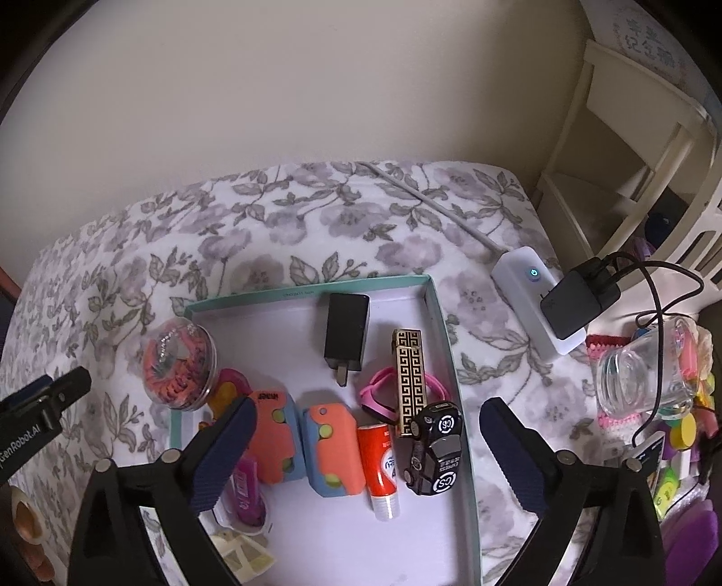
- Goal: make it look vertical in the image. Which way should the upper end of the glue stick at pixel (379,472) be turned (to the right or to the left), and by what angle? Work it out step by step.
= Ends: upper (372,424); lower (387,520)
Result: Turn it right by 9°.
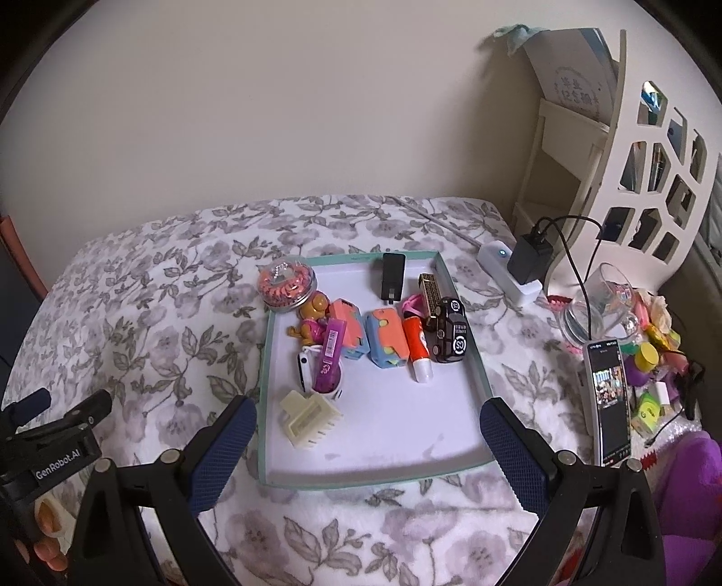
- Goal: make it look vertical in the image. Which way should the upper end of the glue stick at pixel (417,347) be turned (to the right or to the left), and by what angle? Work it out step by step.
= Ends: upper (409,311); lower (425,383)
Result: Turn it right by 12°.
